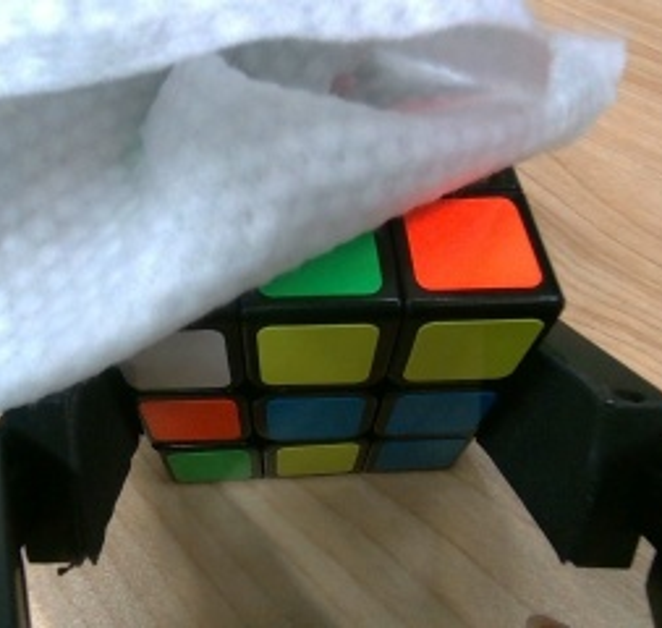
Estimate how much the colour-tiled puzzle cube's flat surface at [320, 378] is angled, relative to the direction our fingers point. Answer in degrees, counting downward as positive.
32
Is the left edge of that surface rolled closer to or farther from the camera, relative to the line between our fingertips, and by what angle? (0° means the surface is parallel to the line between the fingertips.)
Closer by 1 degree.
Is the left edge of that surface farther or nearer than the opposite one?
Nearer.
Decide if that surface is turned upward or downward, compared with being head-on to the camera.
Down.
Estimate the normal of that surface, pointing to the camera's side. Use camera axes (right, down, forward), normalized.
[0.11, 0.76, -0.64]
